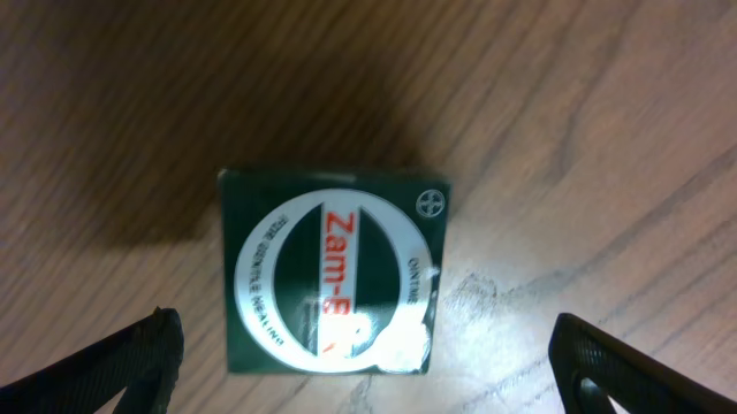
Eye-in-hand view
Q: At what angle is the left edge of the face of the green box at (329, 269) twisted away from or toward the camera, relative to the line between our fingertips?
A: 6 deg toward.
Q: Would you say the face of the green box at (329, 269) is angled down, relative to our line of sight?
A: Yes.
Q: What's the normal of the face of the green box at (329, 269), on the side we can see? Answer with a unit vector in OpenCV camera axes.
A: (0.10, 0.20, -0.97)
